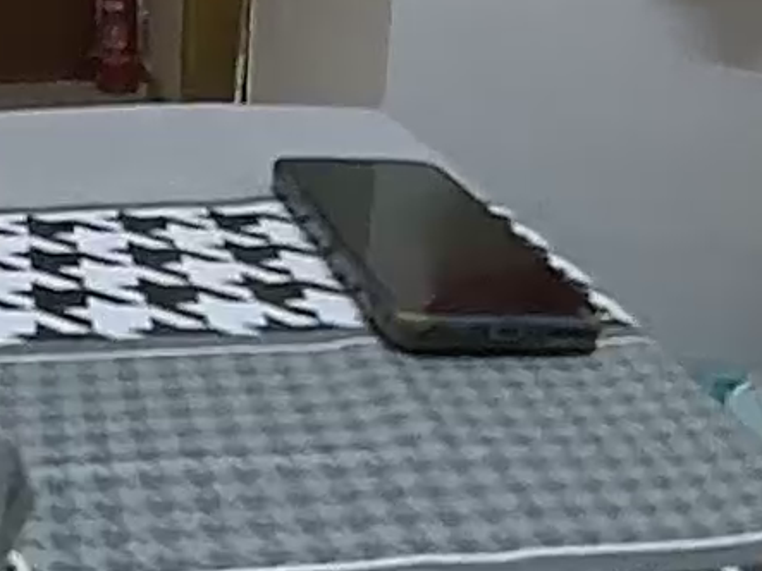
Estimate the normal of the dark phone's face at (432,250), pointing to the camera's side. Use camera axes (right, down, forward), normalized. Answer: [0.11, -0.91, -0.40]
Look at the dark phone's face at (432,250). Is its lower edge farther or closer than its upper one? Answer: closer
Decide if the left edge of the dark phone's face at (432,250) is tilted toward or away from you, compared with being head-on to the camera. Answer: toward me
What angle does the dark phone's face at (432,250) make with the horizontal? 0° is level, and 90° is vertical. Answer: 1 degree
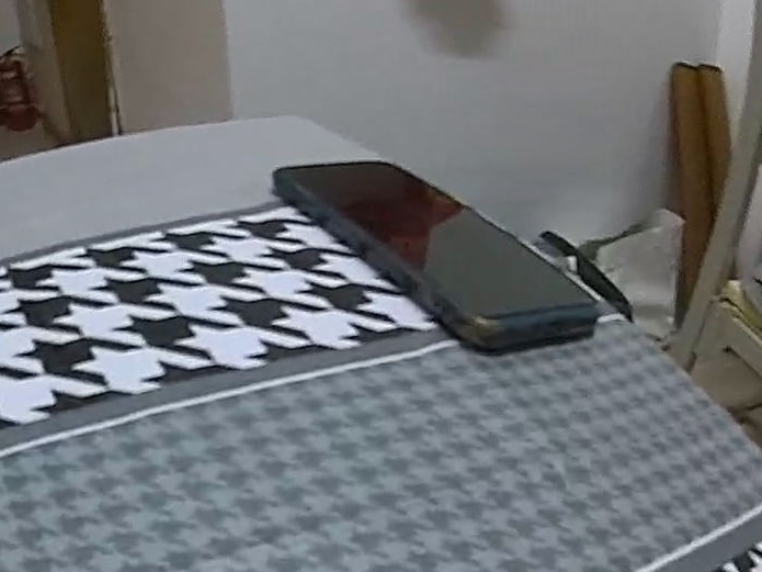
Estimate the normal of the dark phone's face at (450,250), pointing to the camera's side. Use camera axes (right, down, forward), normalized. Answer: [0.13, -0.87, -0.48]
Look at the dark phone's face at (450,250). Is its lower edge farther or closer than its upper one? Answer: closer
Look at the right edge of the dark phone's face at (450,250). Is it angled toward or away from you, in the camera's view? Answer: away from me
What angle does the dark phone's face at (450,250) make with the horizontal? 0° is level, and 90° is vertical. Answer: 1 degree
